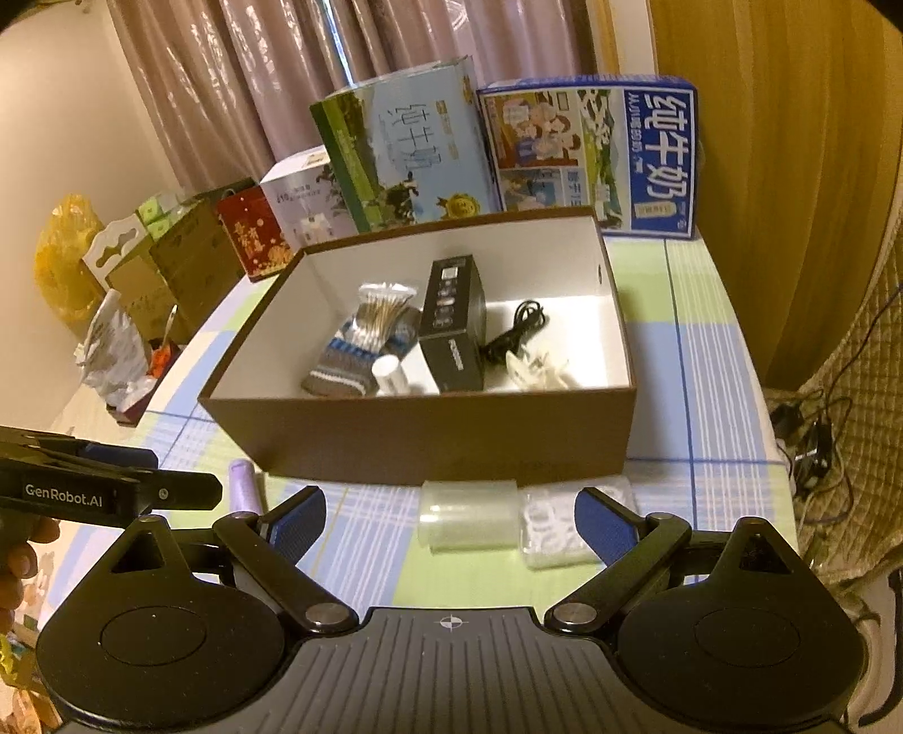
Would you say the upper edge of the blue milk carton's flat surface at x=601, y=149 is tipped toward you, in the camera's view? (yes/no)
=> yes
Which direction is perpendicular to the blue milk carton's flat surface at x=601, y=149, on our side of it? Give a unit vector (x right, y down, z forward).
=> [-0.30, 0.71, -0.64]
